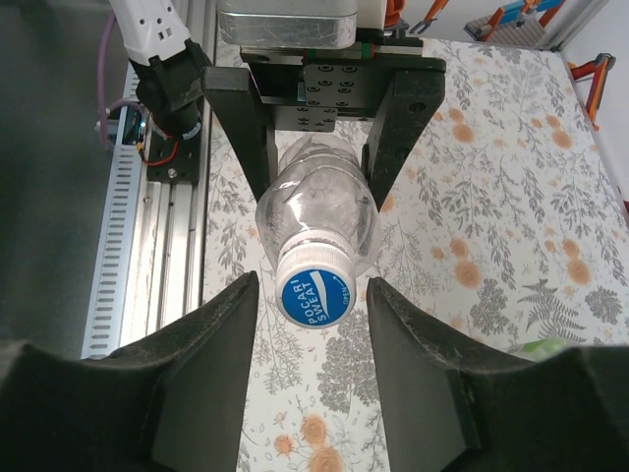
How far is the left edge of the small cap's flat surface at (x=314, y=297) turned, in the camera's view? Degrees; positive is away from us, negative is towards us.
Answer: -2
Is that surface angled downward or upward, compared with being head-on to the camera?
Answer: Downward
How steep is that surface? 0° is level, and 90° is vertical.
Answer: 47°
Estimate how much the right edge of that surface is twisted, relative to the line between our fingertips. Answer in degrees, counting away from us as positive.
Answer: 2
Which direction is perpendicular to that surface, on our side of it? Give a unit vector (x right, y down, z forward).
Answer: [0.03, 0.41, -0.91]
